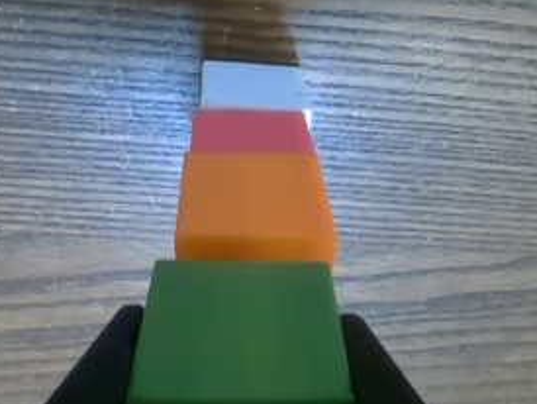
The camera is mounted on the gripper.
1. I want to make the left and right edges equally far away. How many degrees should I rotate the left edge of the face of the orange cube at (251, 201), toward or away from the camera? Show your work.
Normal (right, down, forward): x=0.04, y=-0.80, z=-0.60
Result: Turn it 2° away from the camera
